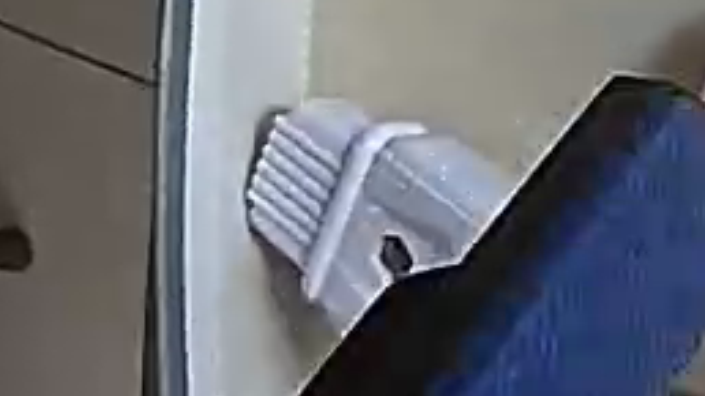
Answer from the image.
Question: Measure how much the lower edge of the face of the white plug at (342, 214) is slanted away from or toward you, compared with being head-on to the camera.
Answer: 4° away from me.

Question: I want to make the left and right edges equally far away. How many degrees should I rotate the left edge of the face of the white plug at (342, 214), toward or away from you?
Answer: Turn it 34° toward me.

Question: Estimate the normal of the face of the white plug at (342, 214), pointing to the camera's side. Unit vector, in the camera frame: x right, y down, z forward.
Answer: (-0.56, 0.05, -0.83)

